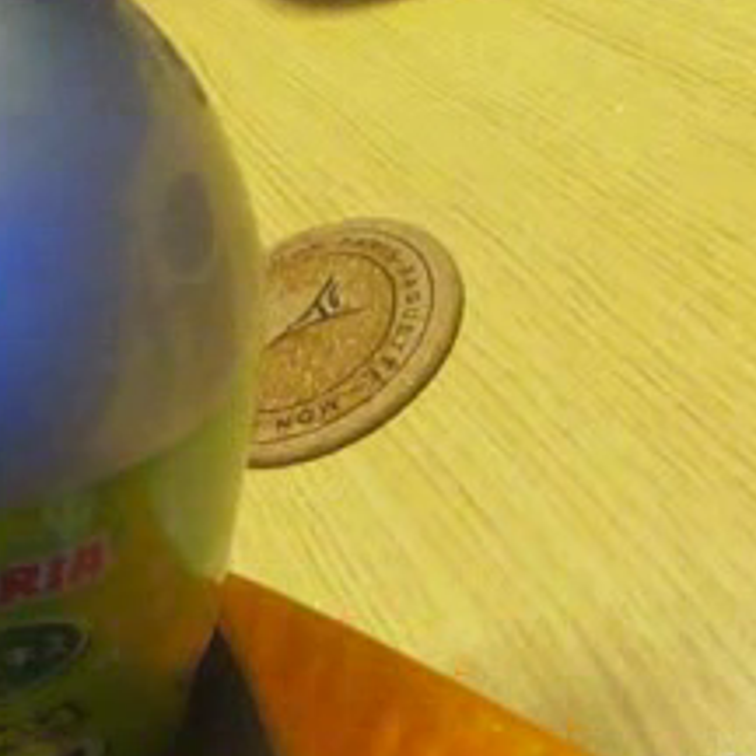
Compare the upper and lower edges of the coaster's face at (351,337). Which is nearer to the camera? the lower edge
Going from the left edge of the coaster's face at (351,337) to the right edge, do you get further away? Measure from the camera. no
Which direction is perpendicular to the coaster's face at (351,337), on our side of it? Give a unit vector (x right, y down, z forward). x=-0.37, y=-0.57, z=-0.73
